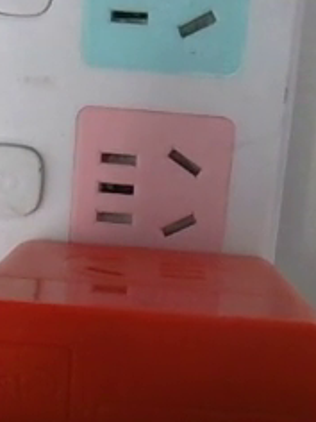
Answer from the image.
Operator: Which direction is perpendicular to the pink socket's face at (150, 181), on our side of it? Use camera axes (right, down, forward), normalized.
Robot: (0.01, 0.09, -1.00)
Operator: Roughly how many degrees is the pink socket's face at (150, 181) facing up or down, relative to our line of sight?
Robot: Down by 3 degrees.
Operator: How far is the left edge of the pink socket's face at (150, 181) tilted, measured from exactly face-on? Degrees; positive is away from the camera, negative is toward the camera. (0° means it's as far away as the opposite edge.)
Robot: 0
